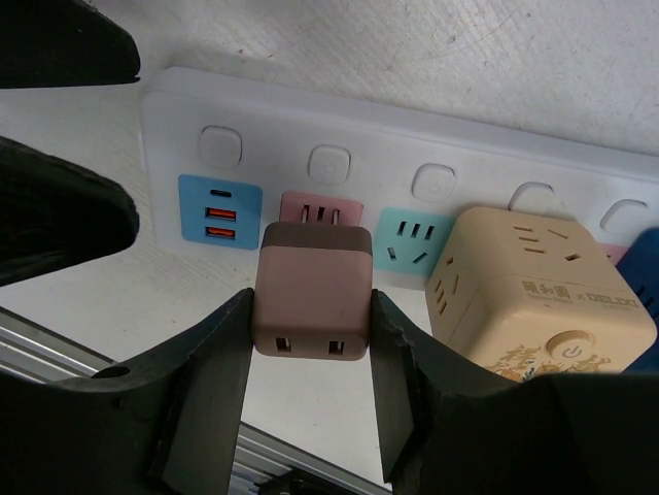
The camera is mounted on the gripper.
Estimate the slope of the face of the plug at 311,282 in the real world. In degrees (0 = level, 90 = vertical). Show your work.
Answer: Normal (right, down, forward): x=0.03, y=-0.55, z=-0.83
Up: x=-0.03, y=0.62, z=-0.78
Result: 72 degrees.
